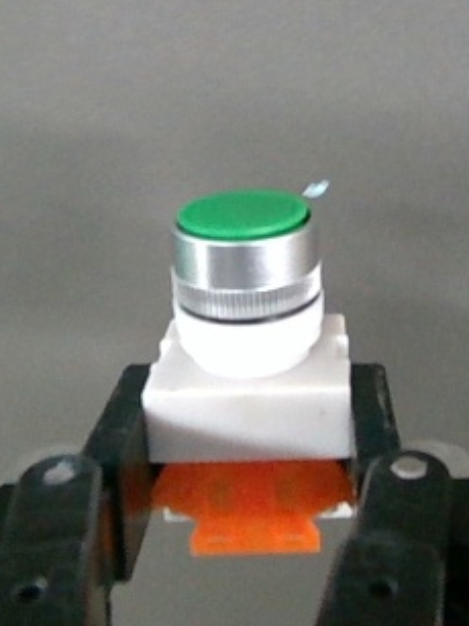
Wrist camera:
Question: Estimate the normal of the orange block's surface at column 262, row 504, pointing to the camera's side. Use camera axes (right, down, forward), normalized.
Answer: [-0.21, -0.54, -0.82]

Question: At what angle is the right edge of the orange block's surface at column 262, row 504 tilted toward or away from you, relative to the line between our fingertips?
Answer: 7° toward

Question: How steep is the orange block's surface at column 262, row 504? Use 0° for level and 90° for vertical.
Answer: 58°

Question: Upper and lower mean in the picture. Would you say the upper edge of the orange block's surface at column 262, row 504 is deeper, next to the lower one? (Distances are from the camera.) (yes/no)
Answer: yes

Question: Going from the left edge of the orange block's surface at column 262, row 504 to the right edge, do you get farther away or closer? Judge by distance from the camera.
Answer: closer

